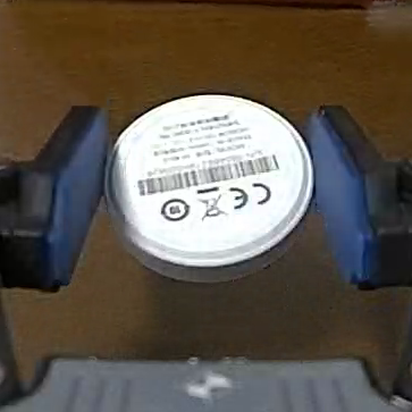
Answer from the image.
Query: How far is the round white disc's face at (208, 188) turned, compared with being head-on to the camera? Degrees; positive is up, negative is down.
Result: 37
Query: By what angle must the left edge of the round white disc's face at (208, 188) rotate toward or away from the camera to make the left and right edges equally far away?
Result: Turn it toward the camera by 3°
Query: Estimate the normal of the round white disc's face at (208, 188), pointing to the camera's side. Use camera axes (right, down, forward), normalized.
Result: [-0.05, -0.58, -0.81]
